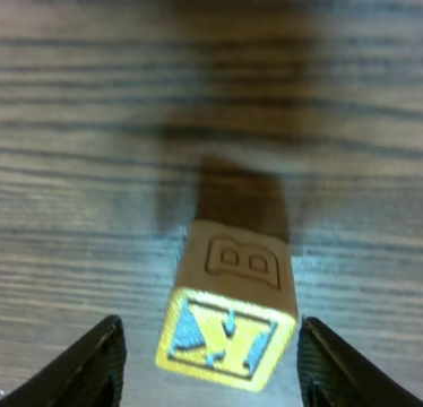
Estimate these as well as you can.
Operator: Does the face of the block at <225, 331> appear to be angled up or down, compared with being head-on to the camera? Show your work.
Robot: Normal (right, down, forward): (-0.08, 0.38, -0.92)
Result: down
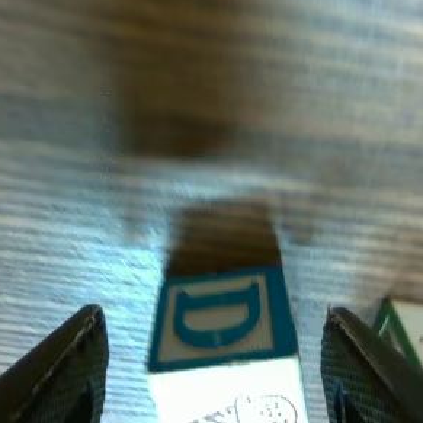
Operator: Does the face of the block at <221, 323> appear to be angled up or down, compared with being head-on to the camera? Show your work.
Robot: Normal (right, down, forward): (-0.18, -0.84, -0.51)
Result: up
